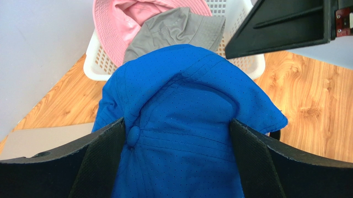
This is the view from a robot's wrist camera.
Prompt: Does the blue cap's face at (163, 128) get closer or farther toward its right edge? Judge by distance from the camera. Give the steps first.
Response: Normal (right, down, forward): (-0.09, -0.17, -0.98)
Result: closer

